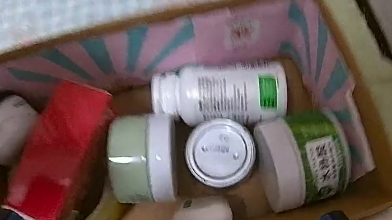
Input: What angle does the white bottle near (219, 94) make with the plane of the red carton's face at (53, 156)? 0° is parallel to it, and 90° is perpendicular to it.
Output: 8 degrees.
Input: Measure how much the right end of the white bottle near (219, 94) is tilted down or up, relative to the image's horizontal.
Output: Up by 2 degrees.
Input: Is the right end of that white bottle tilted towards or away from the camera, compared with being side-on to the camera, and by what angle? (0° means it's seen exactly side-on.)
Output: Towards the camera by 6 degrees.
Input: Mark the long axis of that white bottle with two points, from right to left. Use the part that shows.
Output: (288, 92) and (150, 97)
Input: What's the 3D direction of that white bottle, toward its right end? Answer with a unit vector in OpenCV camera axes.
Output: (0.99, -0.03, -0.17)
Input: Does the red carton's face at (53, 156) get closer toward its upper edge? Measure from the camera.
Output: Nope.
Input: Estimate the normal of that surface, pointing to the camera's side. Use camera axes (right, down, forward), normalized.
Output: (-0.02, -0.40, -0.91)
